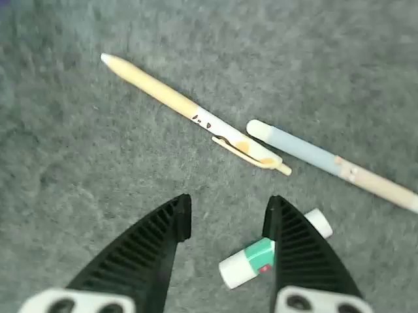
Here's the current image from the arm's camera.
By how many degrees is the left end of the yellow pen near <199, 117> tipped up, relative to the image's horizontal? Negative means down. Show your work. Ends: left <102, 52>; right <288, 176>
Result: 34
